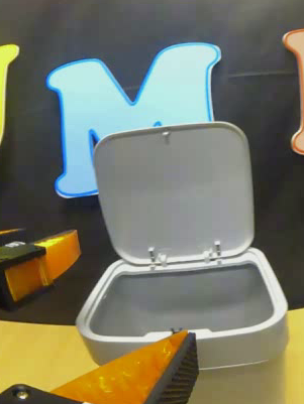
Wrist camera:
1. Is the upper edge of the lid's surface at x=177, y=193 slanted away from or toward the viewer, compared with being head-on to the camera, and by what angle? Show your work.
Normal (right, down, forward): (-0.13, 0.37, -0.92)
Result: Toward the viewer by 20°
